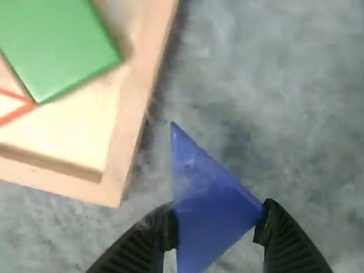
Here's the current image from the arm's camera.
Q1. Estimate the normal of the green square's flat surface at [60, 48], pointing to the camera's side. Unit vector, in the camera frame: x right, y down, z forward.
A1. (-0.04, 0.19, -0.98)

